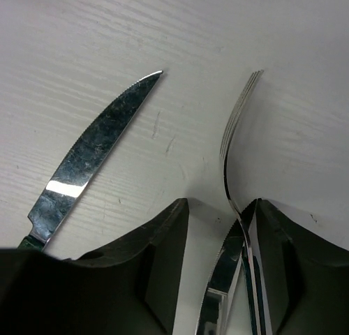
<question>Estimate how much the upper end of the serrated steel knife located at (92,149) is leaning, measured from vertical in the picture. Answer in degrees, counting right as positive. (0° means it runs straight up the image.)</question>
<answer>36</answer>
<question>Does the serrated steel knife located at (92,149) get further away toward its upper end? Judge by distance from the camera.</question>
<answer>no</answer>
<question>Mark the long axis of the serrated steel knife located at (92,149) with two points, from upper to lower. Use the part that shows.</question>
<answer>(154,65) and (22,247)</answer>
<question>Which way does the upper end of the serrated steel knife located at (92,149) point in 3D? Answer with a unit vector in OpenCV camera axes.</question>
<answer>x=0.60, y=-0.74, z=-0.32</answer>
